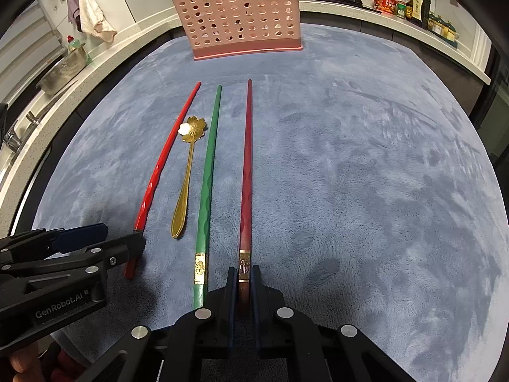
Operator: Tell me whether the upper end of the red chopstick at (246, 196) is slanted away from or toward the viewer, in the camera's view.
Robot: away from the viewer
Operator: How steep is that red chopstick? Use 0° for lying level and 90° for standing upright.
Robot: 1°
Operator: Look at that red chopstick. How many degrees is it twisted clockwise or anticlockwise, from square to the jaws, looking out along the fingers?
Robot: clockwise by 2°
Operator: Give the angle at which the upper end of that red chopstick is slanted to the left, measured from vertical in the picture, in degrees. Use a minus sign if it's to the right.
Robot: -2
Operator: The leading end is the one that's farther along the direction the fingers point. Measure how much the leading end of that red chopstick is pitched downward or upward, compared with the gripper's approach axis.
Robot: upward by 53°
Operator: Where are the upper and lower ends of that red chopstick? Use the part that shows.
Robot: (249, 79) and (243, 313)
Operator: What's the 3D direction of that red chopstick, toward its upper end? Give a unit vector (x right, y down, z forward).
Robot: x=0.01, y=-0.85, z=0.52
